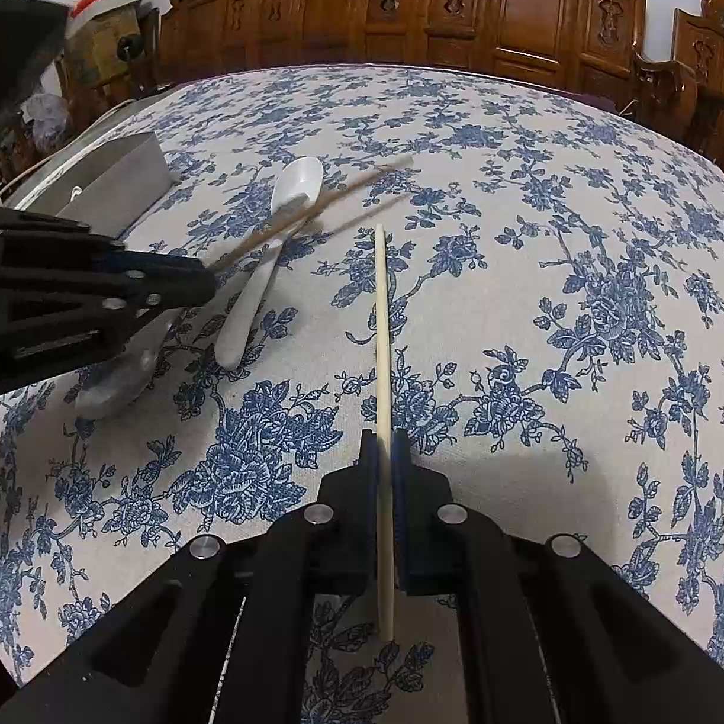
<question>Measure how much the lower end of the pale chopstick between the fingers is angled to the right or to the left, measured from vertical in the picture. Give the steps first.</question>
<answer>Ends: lower (387, 641); upper (380, 224)
Result: 1 deg to the right.</answer>
